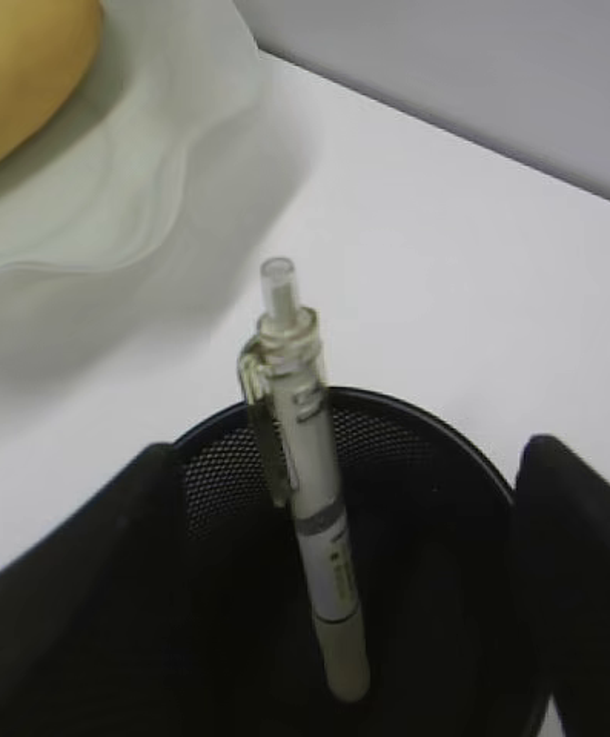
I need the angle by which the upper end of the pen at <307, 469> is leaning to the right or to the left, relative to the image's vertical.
11 deg to the left
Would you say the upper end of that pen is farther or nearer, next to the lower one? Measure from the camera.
Nearer
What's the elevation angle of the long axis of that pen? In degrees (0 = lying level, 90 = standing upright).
62 deg
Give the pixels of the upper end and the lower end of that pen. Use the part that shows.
<264, 260> and <354, 701>
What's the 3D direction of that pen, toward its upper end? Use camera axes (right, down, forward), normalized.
(-0.14, -0.77, -0.62)
